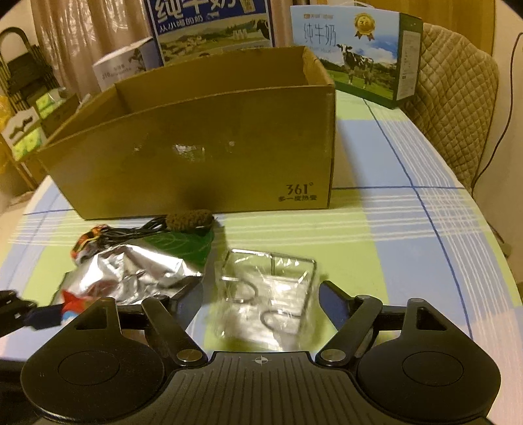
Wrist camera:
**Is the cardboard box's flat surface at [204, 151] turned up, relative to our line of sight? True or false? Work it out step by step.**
Normal (right, down, forward): (-0.05, 0.75, -0.66)
Result: False

